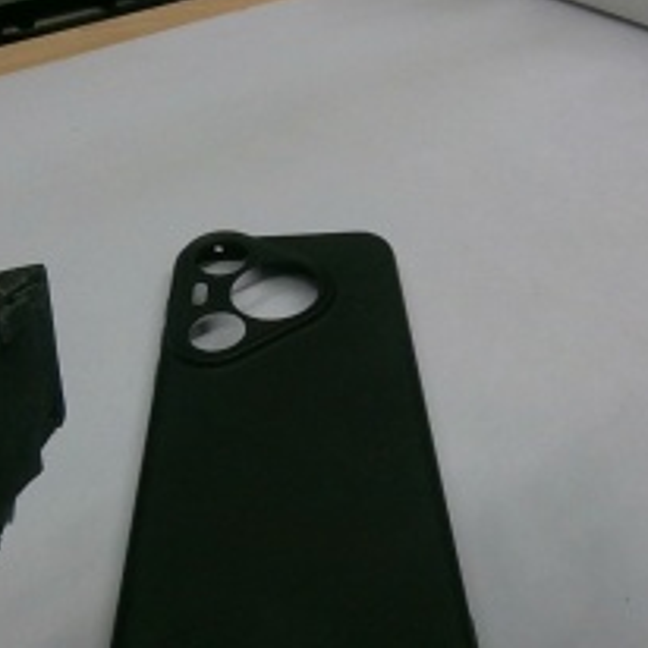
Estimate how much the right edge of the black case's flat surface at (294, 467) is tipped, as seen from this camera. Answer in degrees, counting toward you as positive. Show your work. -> Normal (right, down, forward): (-0.02, -0.71, -0.71)
Result: 4
